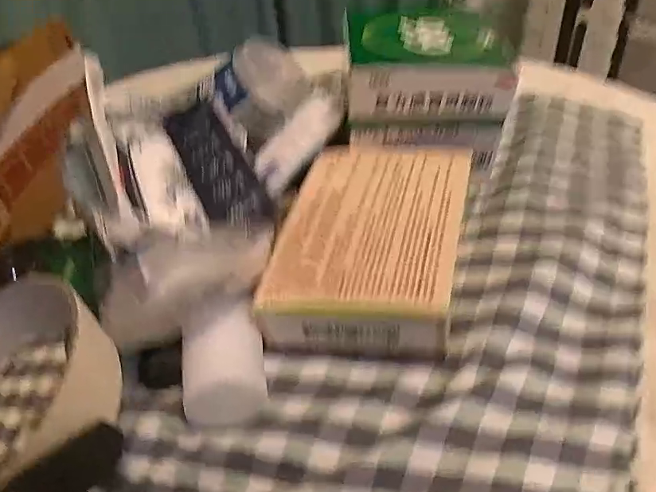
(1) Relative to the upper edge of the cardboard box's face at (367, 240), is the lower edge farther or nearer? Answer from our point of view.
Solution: nearer
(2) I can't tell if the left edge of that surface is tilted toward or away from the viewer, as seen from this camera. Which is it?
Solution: away
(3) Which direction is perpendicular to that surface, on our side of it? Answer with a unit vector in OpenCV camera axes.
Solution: x=-0.19, y=-0.71, z=-0.68
